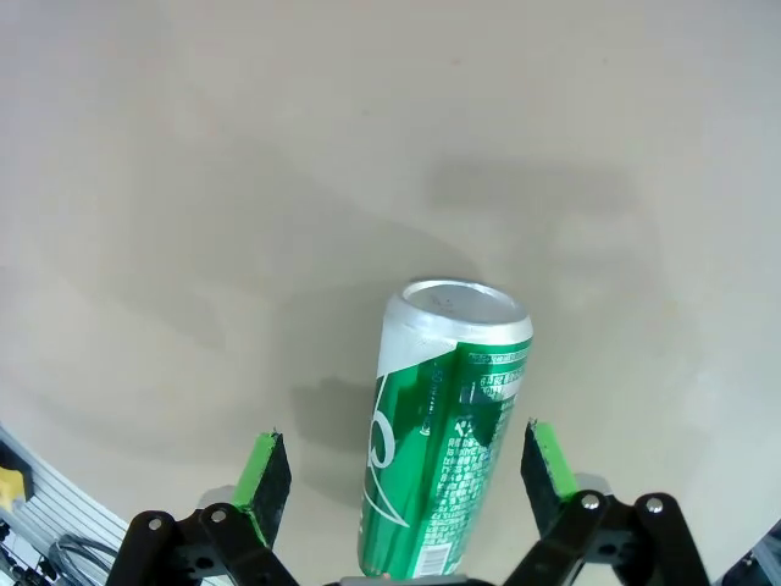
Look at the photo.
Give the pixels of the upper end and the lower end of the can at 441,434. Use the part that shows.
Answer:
473,282 and 403,584
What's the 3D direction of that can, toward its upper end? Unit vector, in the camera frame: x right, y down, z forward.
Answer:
x=0.15, y=-0.96, z=-0.22
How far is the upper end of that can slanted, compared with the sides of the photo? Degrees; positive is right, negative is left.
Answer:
13
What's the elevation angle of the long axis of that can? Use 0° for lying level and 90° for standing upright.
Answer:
4°
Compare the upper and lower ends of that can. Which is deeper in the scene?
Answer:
lower
